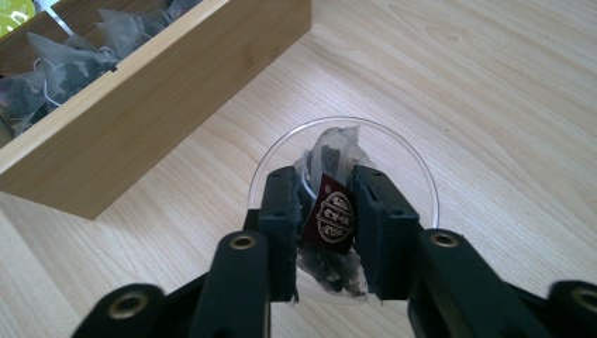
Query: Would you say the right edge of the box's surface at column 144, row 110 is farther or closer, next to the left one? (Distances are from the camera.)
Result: Farther
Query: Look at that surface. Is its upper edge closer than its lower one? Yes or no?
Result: Yes
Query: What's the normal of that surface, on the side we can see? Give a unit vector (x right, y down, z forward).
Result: (0.74, 0.61, -0.29)
